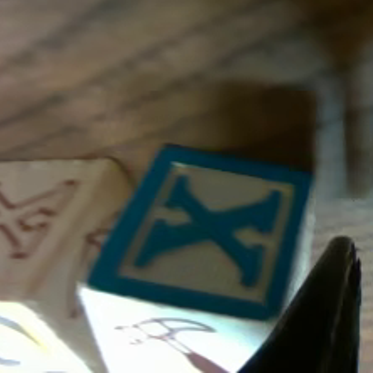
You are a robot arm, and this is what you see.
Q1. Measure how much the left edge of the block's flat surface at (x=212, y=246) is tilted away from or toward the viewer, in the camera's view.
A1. 6 degrees away

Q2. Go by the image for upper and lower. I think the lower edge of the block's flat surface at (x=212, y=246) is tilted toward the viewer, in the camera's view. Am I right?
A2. Yes

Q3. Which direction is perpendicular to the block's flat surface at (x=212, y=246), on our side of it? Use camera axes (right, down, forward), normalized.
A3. (-0.12, -0.60, -0.79)

